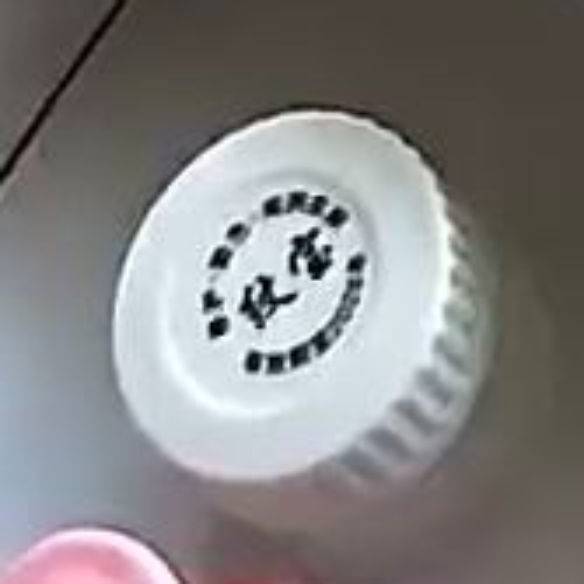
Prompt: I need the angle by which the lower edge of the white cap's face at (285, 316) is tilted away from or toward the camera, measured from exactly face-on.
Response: 26° toward

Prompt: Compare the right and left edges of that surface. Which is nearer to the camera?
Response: Right

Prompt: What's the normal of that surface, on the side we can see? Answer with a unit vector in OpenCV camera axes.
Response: [-0.45, -0.41, -0.79]

